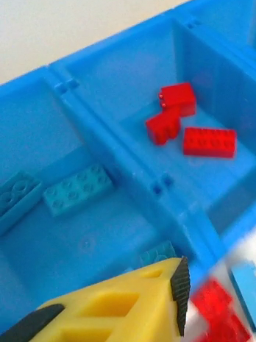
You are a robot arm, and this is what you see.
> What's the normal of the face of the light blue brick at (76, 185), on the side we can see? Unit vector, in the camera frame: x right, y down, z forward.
[-0.17, -0.45, -0.87]
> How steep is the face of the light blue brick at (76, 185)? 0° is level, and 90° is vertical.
1°
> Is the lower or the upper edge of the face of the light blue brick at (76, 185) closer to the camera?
Lower
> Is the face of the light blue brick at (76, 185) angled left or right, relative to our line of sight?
Left
